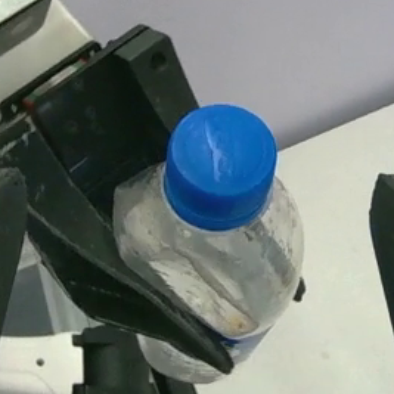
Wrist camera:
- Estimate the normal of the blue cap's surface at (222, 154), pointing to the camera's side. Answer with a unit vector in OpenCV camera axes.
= (0.03, -0.33, -0.94)
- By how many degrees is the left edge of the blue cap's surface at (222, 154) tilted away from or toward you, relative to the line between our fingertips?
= Toward by 2°
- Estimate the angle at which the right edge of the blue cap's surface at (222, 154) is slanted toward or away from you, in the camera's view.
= Away by 4°
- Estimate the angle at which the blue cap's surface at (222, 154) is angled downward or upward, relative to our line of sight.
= Up by 23°
